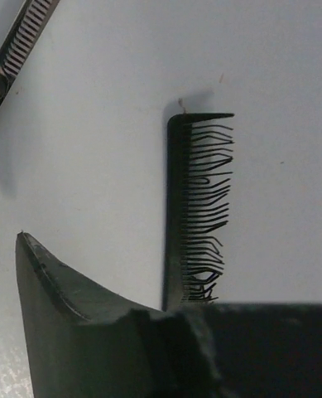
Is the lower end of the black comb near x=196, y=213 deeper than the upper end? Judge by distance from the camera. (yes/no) yes
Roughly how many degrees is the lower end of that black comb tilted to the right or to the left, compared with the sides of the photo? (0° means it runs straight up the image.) left by 4 deg
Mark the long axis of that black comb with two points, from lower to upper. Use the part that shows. x=188, y=314 and x=203, y=112
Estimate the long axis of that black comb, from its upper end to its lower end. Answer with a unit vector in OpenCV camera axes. x=-0.04, y=0.96, z=0.28
